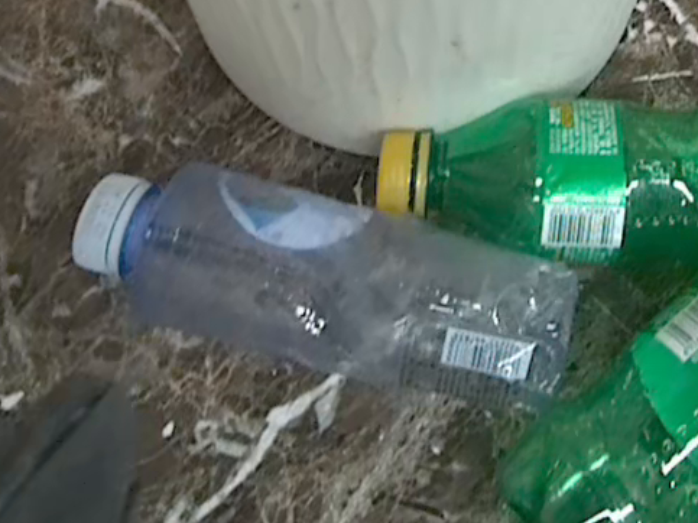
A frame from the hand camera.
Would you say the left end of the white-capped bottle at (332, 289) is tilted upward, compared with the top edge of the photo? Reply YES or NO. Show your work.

Ends: left (79, 217); right (568, 356)
Result: YES

